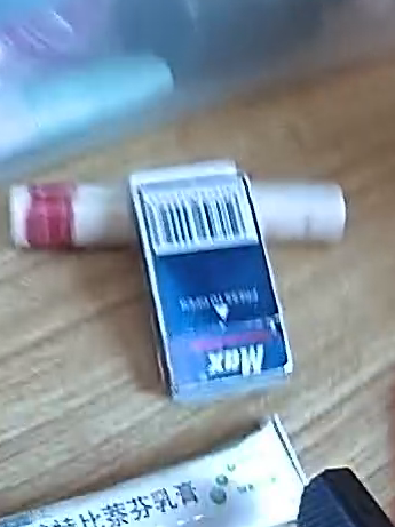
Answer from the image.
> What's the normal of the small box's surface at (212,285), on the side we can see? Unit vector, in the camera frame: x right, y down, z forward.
x=0.19, y=-0.31, z=-0.93
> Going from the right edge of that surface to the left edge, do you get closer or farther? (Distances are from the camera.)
closer
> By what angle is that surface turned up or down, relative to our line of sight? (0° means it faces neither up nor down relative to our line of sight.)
16 degrees up
